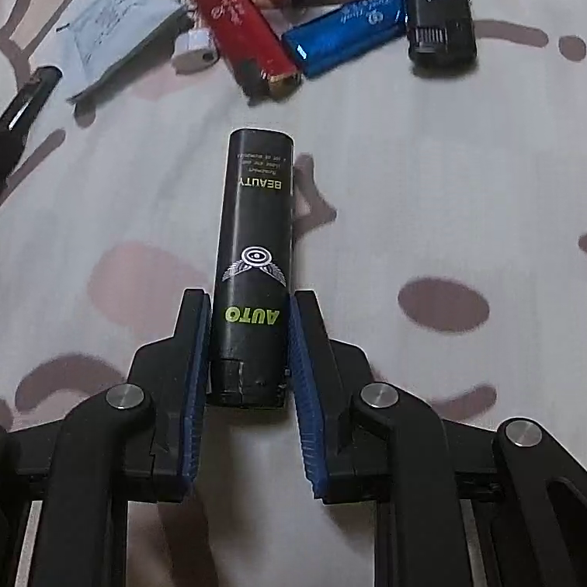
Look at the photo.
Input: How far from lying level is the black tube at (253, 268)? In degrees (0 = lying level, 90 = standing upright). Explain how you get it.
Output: Ends: upper (260, 128); lower (246, 407)
Axis, lower to upper (right, down, forward): x=0.01, y=-0.95, z=0.31
Up: x=-0.22, y=-0.34, z=-0.92
Result: 2°
